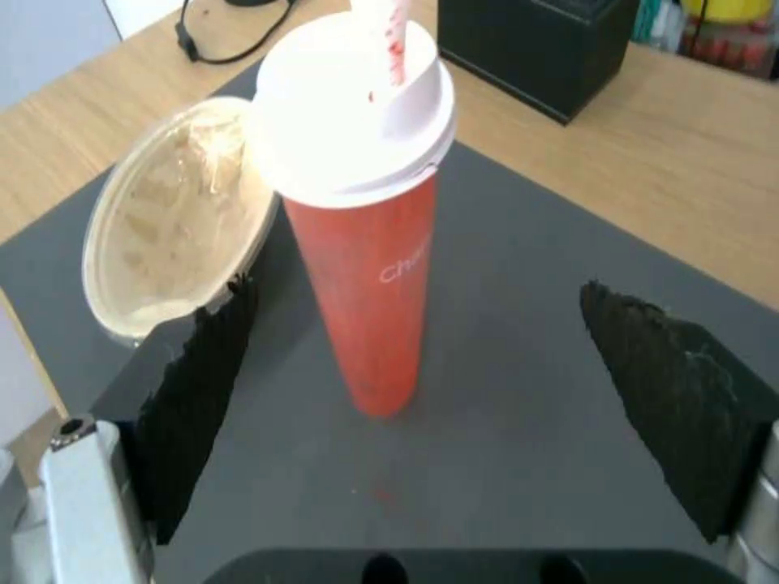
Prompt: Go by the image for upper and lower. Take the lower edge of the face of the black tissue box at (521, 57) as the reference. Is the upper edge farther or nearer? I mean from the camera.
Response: Nearer

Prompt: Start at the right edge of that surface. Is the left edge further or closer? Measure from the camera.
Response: Further

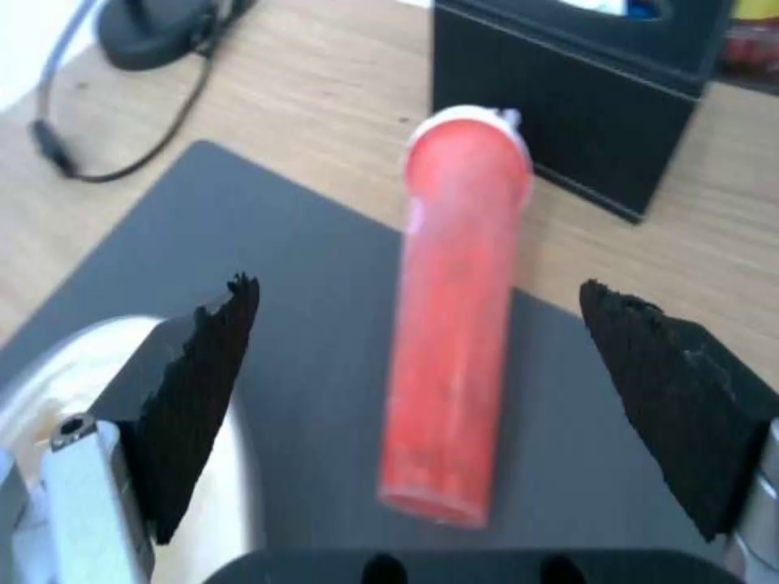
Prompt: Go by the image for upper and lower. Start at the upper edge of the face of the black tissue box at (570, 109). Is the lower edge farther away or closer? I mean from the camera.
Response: Farther away

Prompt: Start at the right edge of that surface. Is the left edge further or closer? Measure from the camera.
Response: Further

